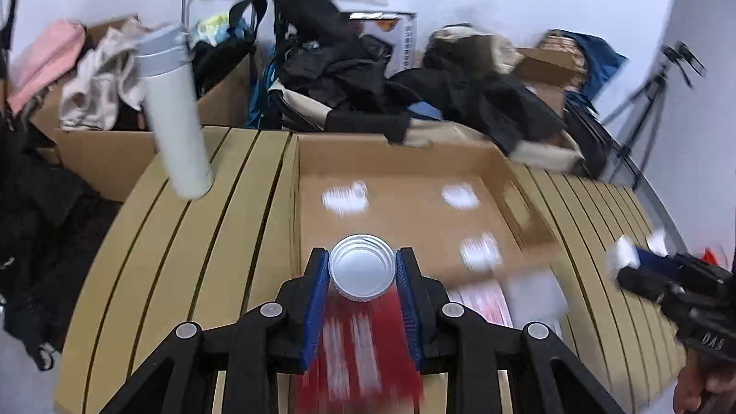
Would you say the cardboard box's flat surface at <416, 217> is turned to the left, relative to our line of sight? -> No
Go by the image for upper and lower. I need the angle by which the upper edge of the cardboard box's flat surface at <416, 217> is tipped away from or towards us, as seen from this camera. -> 41 degrees away
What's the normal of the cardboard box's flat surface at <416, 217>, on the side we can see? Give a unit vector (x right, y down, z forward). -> x=0.15, y=-0.65, z=-0.74
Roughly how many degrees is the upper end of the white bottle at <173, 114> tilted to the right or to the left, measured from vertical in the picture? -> 13 degrees left
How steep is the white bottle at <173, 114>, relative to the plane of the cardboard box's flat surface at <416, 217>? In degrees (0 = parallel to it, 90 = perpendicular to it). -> 89 degrees
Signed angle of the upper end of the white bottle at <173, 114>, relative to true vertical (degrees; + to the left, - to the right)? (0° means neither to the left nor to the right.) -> 0
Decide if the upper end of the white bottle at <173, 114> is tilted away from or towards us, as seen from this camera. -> Towards
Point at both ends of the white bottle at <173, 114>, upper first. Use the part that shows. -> <158, 28> and <198, 197>
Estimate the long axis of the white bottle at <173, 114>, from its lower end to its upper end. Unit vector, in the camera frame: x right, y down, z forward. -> x=0.16, y=-0.65, z=-0.74
